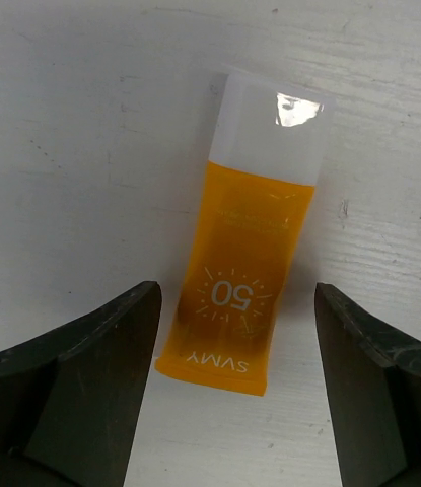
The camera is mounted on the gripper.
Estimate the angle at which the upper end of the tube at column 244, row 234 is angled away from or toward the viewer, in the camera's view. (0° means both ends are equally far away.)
21 deg toward.

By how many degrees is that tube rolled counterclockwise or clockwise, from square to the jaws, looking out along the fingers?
16 deg CW.

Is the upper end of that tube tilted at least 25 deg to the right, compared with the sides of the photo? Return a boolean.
False

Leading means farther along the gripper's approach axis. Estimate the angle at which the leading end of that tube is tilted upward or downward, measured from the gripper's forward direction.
59 deg up.

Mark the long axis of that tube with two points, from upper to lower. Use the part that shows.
column 283, row 81 and column 205, row 386

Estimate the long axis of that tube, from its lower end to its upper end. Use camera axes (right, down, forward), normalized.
x=0.21, y=-0.92, z=-0.35

